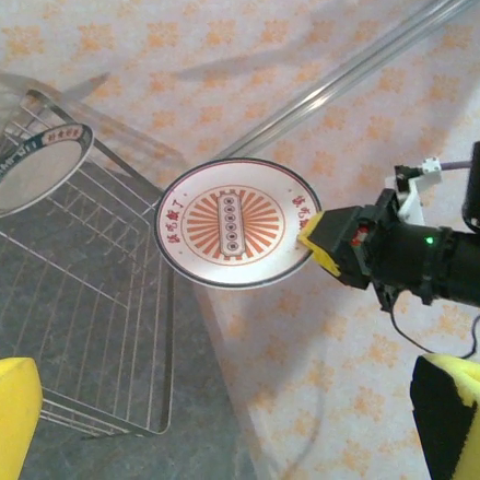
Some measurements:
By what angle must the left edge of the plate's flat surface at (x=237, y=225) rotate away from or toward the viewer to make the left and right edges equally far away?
turn it toward the viewer by 7 degrees

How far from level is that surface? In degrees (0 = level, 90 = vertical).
60 degrees

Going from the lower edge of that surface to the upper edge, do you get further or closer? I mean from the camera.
further

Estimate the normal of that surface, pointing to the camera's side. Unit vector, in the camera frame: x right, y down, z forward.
[-0.09, -0.52, -0.85]

